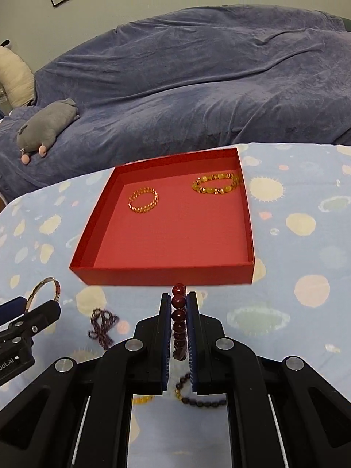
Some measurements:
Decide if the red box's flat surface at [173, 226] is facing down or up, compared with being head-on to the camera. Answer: up
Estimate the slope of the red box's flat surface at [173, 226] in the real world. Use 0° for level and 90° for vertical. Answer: 0°
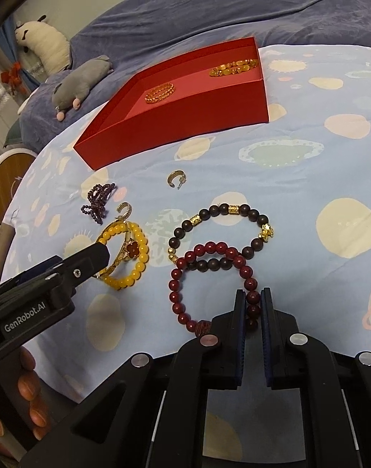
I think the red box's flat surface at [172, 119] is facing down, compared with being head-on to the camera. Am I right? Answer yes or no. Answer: yes
